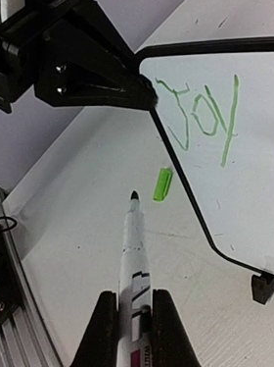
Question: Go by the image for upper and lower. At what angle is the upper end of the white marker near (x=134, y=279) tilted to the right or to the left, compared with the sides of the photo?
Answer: 0°

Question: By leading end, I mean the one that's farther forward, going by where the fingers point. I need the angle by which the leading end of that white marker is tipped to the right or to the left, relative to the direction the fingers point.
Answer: 0°

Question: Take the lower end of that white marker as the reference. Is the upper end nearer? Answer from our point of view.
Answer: no

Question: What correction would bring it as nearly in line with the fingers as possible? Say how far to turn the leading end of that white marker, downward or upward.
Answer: turn it 2° up

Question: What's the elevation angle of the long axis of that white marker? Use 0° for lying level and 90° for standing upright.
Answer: 18°

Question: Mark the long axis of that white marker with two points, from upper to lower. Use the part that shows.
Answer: (x=134, y=191) and (x=135, y=366)

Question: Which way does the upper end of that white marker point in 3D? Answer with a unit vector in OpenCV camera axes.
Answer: x=-0.01, y=-0.55, z=0.83

